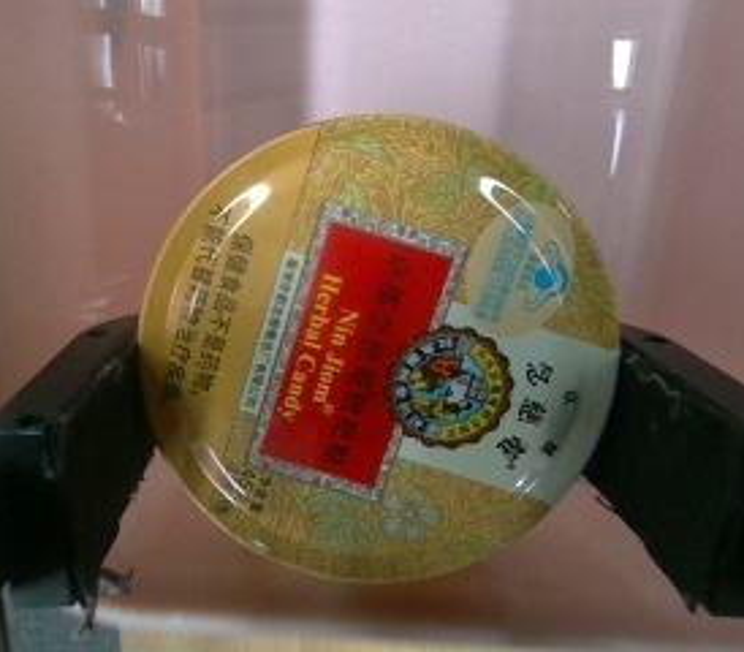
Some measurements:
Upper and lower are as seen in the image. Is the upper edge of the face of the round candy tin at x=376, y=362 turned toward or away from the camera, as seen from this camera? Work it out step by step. Normal (right, down, forward): [0.07, 0.20, -0.98]
Result: toward the camera
